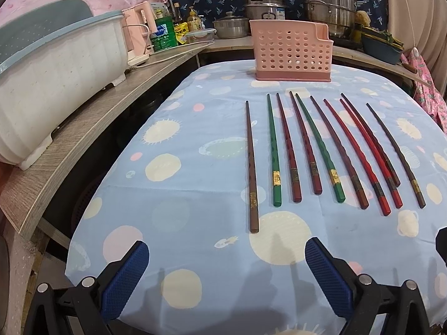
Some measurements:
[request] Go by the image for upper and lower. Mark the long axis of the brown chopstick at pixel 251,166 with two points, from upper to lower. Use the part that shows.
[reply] 246,101 and 254,232
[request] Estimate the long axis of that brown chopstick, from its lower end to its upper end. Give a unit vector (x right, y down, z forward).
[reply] x=0.06, y=-0.71, z=0.70
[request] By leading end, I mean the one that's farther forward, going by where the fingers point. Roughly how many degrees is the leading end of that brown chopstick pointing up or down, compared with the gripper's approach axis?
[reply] 35° up
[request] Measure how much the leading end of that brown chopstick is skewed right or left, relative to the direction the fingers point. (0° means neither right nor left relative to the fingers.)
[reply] 4° right
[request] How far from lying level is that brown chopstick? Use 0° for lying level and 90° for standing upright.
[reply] 0°
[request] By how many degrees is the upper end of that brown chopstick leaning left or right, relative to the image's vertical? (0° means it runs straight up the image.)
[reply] 3° left
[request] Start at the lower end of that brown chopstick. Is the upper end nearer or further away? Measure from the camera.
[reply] further away
